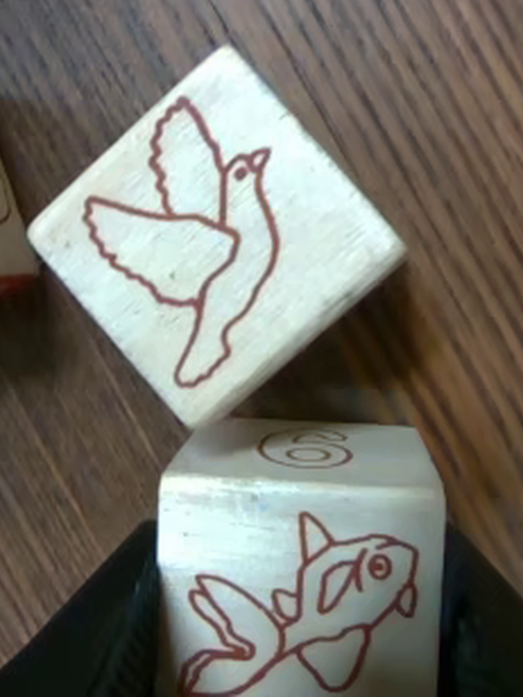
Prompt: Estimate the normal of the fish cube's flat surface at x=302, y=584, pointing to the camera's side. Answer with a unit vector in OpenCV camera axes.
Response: (-0.15, 0.07, -0.99)

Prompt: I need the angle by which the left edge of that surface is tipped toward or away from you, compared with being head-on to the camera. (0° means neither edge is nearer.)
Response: 6° away

